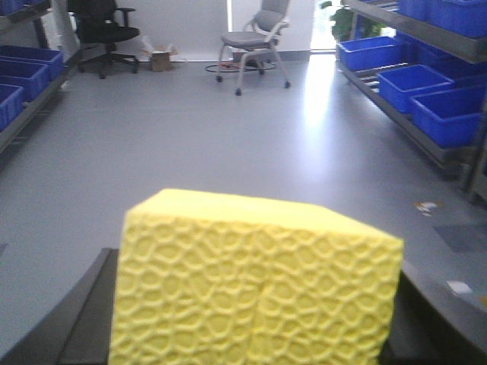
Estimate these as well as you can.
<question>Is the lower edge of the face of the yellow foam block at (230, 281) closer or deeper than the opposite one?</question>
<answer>deeper</answer>
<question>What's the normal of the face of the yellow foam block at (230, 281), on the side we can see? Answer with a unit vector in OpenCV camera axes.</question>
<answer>[0.09, 0.10, -0.99]</answer>
